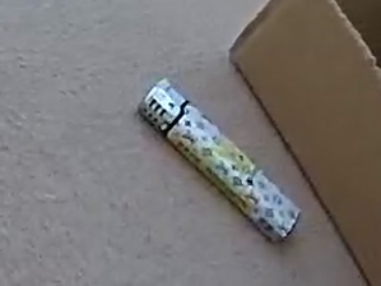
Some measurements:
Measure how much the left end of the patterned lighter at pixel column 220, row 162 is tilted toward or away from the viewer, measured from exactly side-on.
3° toward
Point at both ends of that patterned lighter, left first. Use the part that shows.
column 147, row 92 and column 291, row 232
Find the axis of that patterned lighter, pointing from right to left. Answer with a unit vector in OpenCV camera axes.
(-0.73, -0.69, 0.00)
